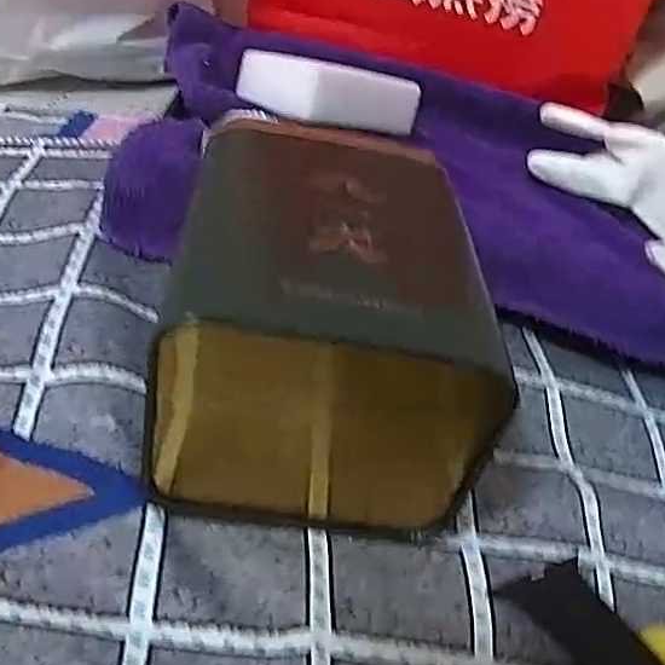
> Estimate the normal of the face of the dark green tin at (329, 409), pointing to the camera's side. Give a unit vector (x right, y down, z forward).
x=0.01, y=0.61, z=-0.79
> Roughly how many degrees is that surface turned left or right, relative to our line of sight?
1° right
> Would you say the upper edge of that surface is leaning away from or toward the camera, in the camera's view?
Toward
